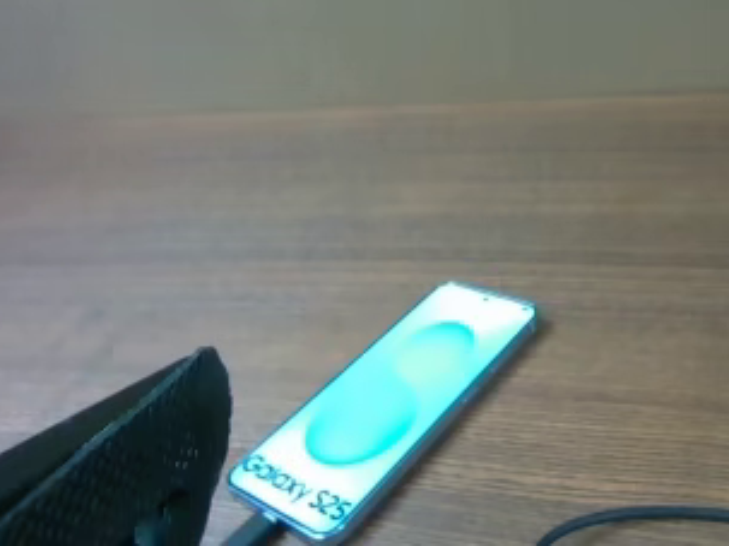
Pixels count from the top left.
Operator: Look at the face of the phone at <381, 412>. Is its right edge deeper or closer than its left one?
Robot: closer
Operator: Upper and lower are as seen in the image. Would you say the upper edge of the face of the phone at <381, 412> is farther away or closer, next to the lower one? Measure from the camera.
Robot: farther away
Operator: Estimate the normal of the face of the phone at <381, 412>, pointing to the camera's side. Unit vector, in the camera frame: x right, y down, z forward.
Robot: [-0.28, -0.81, -0.51]
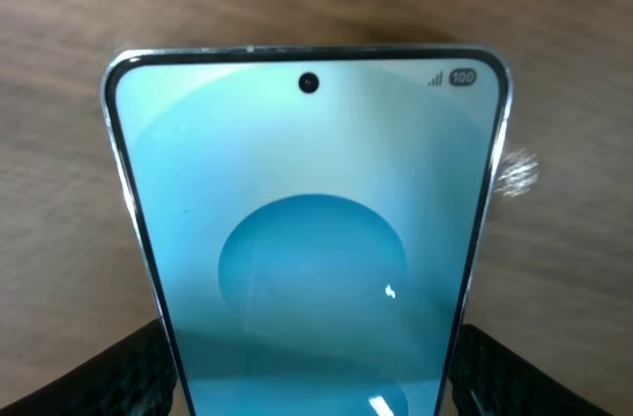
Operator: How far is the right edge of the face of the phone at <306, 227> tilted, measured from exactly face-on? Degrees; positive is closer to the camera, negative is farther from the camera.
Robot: -2
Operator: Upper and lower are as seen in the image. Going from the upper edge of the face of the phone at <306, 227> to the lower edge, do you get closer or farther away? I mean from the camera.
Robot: farther away
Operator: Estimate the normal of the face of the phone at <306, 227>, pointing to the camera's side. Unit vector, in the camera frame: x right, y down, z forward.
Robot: [0.05, 0.39, -0.92]
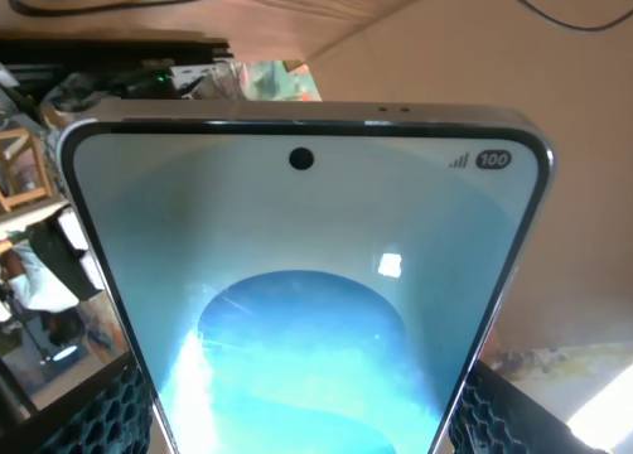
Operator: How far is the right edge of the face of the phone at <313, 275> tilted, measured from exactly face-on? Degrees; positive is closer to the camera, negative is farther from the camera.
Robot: 1
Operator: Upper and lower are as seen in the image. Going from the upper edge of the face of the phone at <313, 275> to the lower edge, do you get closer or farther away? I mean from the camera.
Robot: farther away
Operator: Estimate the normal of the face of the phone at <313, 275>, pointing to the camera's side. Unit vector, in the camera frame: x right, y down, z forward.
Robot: [-0.01, 0.54, -0.84]
